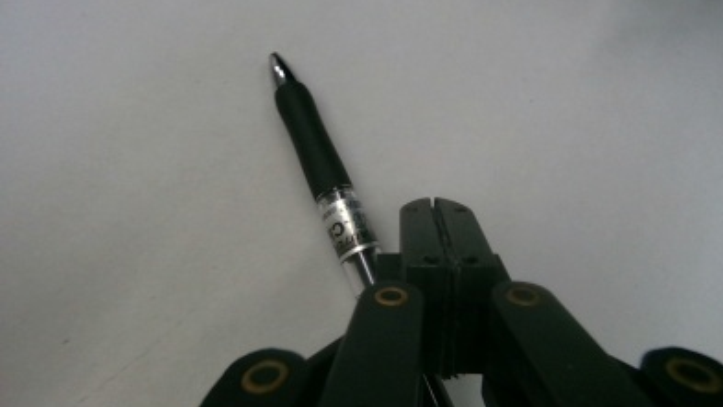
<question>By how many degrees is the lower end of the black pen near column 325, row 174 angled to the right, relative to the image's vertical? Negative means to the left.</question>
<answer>23</answer>
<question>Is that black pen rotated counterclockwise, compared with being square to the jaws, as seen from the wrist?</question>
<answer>Yes</answer>
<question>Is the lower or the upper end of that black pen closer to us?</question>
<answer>Lower</answer>
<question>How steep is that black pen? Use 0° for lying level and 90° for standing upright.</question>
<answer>2°</answer>
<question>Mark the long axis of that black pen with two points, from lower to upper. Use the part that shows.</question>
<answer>column 374, row 285 and column 273, row 53</answer>
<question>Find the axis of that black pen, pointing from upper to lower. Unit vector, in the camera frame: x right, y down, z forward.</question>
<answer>[0.39, 0.87, -0.31]</answer>
